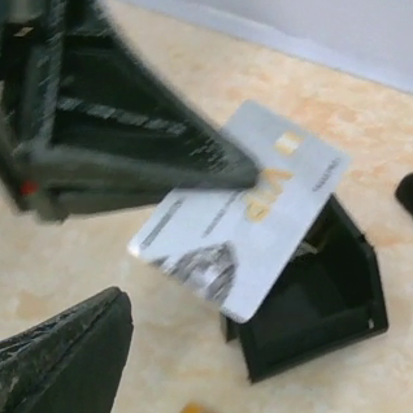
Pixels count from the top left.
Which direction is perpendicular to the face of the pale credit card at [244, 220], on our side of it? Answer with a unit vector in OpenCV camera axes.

[0.02, -0.42, -0.91]

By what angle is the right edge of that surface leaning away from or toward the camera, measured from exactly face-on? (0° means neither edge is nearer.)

5 degrees away.

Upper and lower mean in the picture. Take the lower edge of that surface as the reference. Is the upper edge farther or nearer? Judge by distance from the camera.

Farther.

